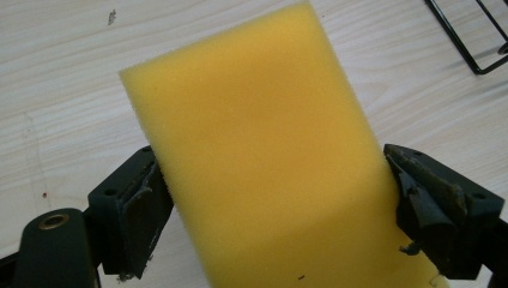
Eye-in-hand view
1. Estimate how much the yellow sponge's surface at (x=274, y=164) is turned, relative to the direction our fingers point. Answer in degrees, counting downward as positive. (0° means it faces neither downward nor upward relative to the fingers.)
-21
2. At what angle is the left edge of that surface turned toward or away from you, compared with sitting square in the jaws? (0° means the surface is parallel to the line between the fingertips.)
Toward me by 5°.
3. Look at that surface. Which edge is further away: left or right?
The right edge.
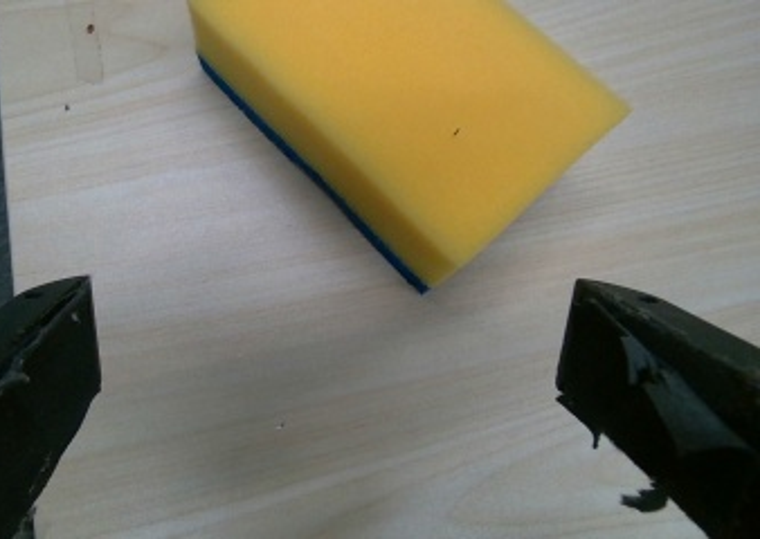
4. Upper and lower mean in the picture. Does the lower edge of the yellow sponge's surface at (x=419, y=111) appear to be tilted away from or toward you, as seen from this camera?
Toward me.
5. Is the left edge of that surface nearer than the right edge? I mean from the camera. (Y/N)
Y
